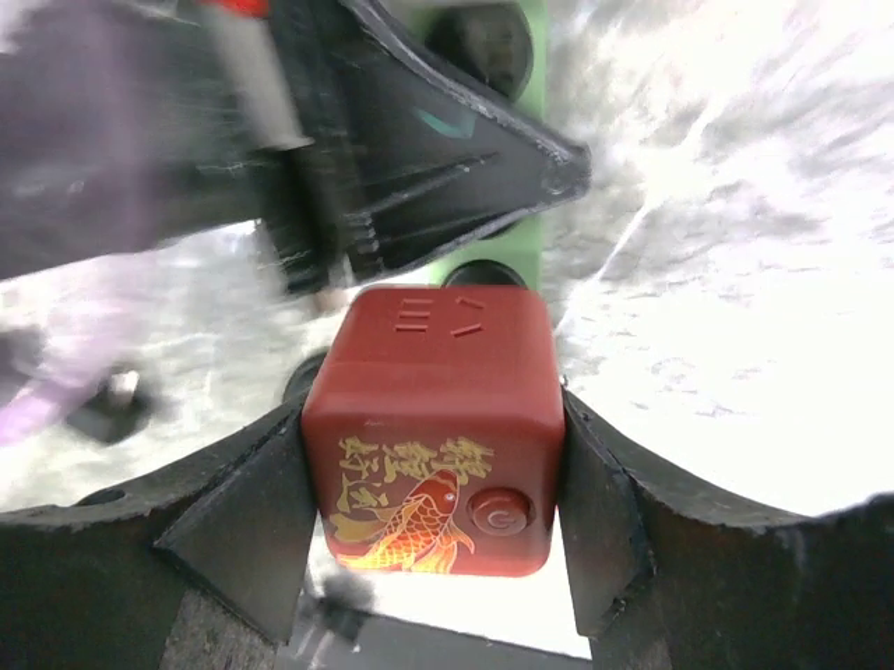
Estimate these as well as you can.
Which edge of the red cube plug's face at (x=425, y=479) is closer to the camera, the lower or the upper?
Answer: the upper edge
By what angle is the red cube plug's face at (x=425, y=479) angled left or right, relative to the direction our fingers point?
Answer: left by 4°
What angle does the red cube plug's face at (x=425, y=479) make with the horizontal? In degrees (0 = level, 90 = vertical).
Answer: 6°
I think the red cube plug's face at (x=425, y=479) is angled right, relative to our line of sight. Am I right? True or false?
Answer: false
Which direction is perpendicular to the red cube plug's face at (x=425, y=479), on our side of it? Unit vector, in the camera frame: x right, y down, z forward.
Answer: (-0.09, 0.45, -0.89)
